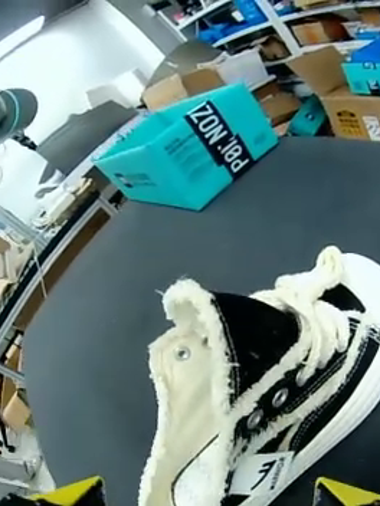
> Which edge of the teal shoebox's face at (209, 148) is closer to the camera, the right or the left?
the left edge
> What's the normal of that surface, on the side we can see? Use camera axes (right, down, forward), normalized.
[0.50, 0.24, -0.83]
